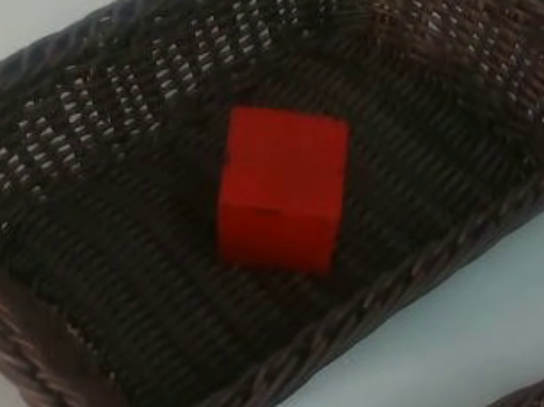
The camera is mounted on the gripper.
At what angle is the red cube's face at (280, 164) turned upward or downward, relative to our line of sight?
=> upward by 35°
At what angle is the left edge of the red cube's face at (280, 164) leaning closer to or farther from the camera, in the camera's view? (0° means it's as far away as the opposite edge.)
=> closer to the camera by 4°
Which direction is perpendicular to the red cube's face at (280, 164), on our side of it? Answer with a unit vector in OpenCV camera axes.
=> x=0.05, y=-0.54, z=-0.84
